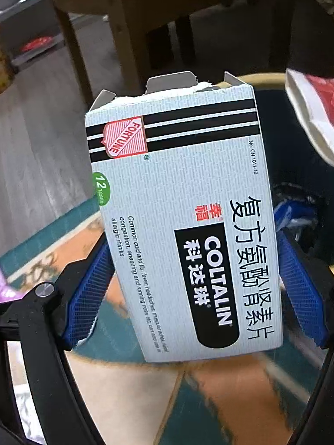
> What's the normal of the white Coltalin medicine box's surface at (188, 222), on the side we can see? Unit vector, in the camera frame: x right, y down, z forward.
x=-0.10, y=0.24, z=-0.97
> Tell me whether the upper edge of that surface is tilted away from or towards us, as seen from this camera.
Towards
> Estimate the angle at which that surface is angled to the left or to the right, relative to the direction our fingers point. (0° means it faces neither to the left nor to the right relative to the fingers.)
0°
